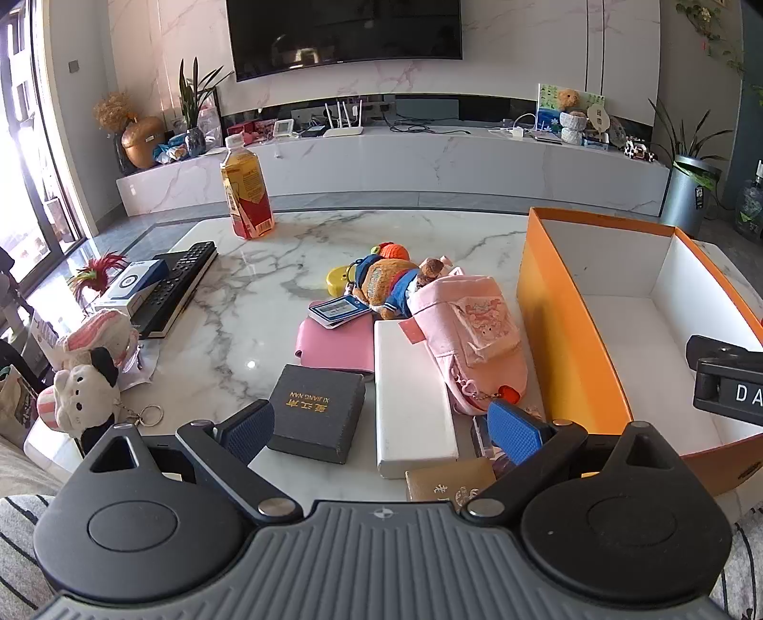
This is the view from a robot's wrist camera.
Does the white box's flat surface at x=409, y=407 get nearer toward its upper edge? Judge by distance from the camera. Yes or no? No.
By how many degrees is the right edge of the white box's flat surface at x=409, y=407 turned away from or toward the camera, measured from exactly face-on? 0°.
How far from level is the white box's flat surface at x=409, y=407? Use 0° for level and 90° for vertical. 0°.
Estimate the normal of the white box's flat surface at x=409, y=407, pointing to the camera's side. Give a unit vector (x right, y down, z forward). [-0.05, -0.77, -0.64]
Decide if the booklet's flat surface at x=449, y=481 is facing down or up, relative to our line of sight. Up.
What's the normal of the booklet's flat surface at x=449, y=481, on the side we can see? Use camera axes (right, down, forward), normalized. [-0.08, -0.77, -0.64]
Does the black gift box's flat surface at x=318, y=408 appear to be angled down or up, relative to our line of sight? Up.
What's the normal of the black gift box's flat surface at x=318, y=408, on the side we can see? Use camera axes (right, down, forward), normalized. [-0.07, -0.75, -0.65]
